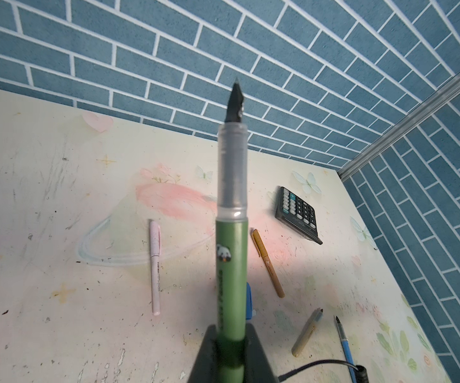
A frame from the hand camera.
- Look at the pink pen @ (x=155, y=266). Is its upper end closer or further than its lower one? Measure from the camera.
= Further
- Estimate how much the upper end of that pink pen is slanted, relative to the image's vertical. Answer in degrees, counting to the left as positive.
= 1
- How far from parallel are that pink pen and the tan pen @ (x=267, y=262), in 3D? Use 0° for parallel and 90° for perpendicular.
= 15 degrees
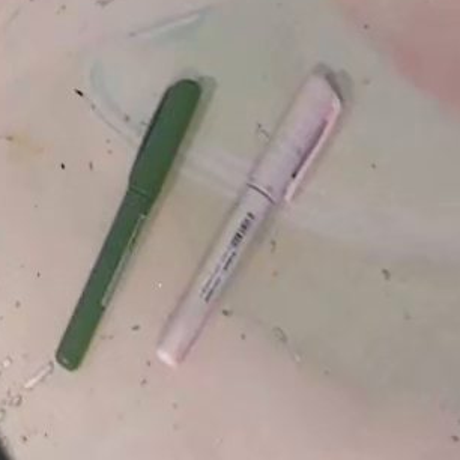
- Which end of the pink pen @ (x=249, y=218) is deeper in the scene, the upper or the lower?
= Upper
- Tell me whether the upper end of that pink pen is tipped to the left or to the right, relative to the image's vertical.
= Right
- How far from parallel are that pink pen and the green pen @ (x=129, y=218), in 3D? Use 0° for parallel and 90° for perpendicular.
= 9 degrees
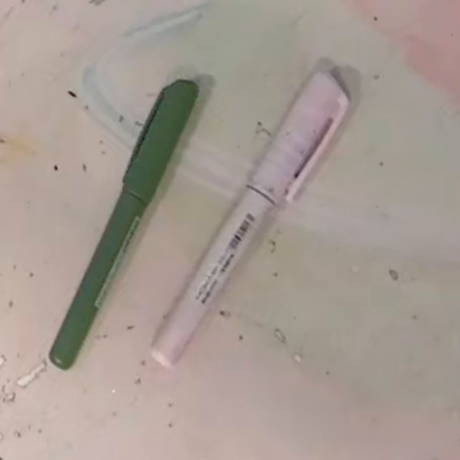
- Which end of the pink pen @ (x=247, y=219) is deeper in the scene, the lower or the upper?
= Upper
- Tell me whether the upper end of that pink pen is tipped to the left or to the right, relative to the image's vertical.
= Right
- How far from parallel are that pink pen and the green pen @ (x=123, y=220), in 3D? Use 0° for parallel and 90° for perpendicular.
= 9 degrees
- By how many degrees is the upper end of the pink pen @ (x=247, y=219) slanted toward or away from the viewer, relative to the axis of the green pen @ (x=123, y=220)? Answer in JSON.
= {"direction": "toward", "degrees": 3}
